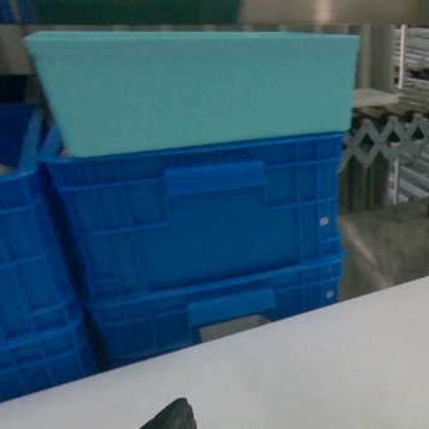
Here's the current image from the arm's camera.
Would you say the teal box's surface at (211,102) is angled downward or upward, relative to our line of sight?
Downward.
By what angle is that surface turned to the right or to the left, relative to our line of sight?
14° to the right.
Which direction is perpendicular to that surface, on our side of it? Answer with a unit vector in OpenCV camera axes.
(0.24, 0.34, -0.91)
